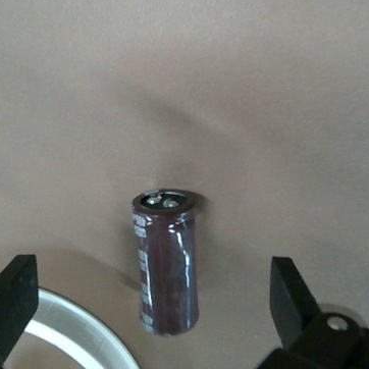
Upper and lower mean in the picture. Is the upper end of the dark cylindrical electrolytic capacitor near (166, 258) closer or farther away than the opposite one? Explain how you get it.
Ends: upper (159, 189); lower (173, 334)
Axis, lower to upper (right, down, forward): (-0.08, -0.96, -0.28)
Result: Closer.

